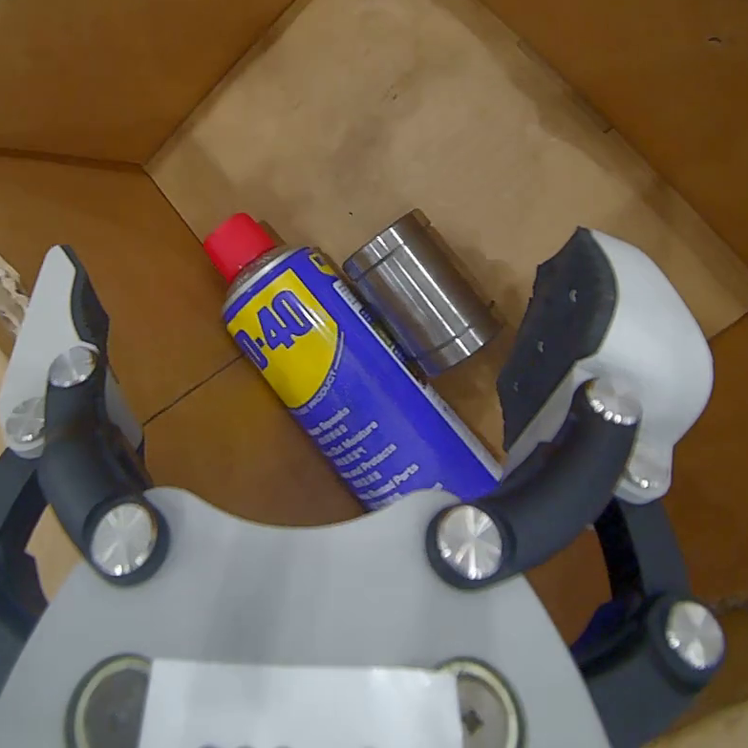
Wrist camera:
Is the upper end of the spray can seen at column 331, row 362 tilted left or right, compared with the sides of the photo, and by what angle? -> 39 degrees left
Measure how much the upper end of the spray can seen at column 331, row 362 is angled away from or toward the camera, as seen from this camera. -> 2 degrees toward the camera
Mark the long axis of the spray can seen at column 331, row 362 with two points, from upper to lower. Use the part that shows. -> column 221, row 224 and column 460, row 523
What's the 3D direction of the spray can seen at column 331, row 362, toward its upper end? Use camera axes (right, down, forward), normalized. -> (-0.64, -0.76, -0.10)
